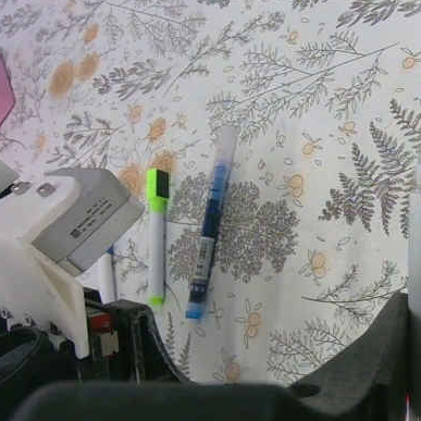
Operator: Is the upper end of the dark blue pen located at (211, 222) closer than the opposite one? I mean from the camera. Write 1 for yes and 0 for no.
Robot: 0
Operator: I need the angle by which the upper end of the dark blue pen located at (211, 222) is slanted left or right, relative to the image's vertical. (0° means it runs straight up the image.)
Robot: 11 degrees right
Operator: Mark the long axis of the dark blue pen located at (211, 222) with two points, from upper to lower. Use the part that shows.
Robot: (230, 125) and (192, 321)
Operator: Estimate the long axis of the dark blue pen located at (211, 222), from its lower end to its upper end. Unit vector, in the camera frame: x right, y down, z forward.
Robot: [0.19, -0.96, 0.20]
